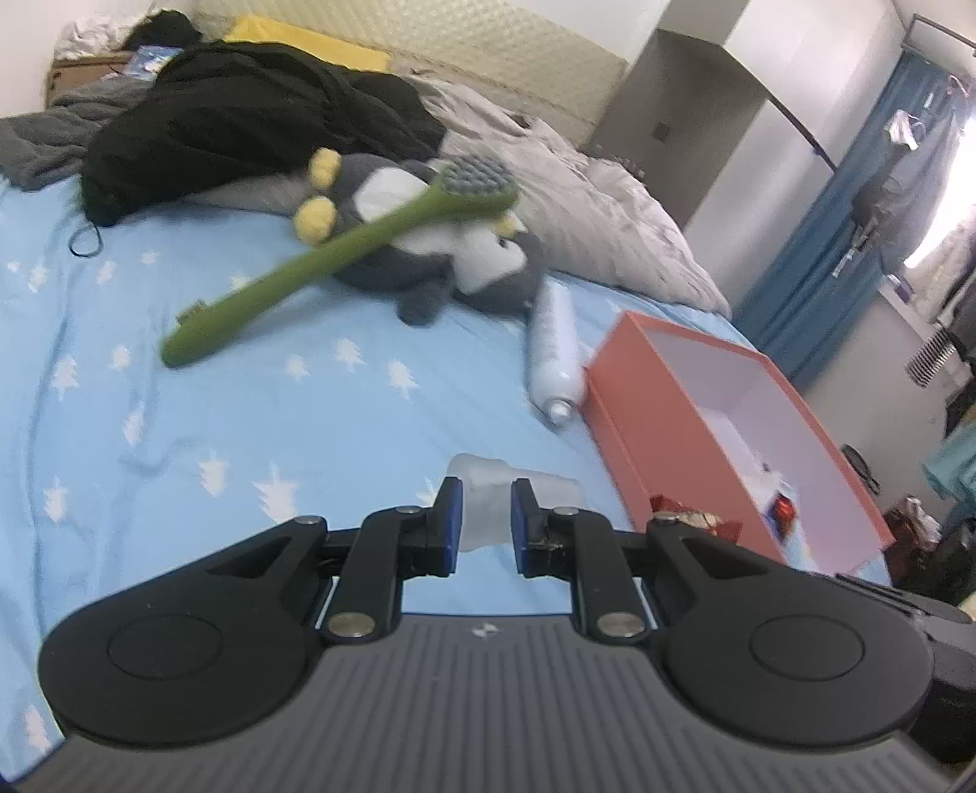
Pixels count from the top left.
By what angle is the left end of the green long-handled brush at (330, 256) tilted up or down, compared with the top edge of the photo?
28 degrees down.

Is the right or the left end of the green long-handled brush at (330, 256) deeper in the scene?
Right.

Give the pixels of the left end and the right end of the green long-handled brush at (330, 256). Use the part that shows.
(161, 359) and (511, 173)

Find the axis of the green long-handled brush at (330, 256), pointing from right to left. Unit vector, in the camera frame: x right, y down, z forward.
x=-0.65, y=0.56, z=-0.51

